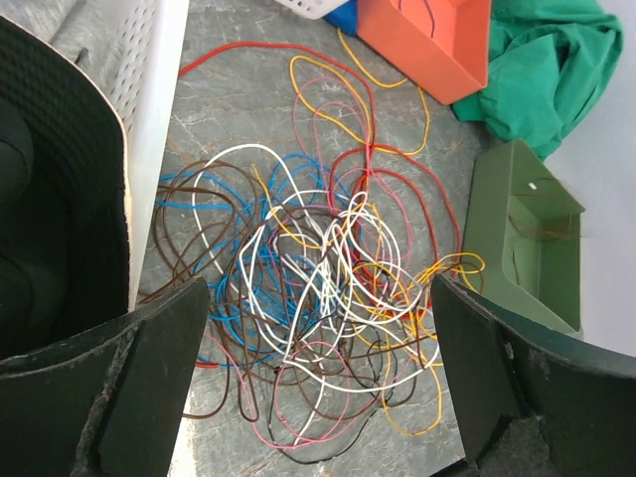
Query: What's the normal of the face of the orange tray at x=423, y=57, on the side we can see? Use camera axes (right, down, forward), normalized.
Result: (-0.19, 0.93, -0.31)
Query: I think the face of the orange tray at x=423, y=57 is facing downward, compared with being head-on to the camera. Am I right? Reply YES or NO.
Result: YES
